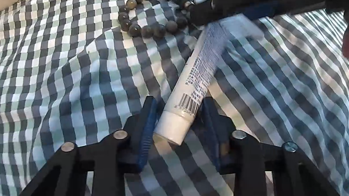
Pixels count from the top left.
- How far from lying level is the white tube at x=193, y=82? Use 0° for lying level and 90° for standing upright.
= 1 degree
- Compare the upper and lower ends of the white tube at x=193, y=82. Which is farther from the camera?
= the upper end
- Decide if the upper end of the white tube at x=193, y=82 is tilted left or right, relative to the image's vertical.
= right
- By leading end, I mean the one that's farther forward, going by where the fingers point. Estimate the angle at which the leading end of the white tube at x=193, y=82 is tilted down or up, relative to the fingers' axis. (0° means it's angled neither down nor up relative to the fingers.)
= up by 37 degrees
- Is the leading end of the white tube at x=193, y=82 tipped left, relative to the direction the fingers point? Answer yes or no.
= no
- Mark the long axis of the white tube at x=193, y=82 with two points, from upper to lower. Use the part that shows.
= x=220, y=23 and x=165, y=139
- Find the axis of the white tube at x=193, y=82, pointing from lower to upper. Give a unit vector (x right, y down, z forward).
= x=0.43, y=-0.82, z=0.37
